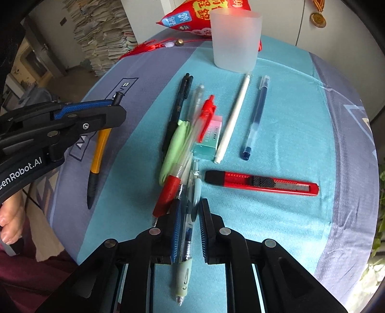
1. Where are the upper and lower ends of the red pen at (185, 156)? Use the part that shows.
(215, 96) and (156, 218)
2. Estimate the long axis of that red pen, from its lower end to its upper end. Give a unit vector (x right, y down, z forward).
[0.39, -0.85, 0.35]
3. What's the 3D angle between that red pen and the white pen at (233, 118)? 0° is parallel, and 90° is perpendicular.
1°
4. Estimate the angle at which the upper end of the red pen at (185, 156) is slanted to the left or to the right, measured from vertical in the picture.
26° to the right
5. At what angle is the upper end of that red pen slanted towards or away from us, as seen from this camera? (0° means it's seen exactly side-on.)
24° away from us
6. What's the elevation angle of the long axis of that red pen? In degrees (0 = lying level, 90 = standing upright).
2°
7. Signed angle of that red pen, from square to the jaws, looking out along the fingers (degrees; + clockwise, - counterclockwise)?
27
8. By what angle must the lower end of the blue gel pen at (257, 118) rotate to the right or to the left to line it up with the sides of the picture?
turn it 14° to the right
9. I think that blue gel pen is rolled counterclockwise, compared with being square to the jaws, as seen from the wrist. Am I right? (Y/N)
N
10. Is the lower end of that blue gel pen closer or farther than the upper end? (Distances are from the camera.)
closer
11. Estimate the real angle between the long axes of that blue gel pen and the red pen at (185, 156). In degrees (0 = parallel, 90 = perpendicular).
2°
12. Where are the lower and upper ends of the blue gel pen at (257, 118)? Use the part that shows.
(245, 160) and (266, 75)
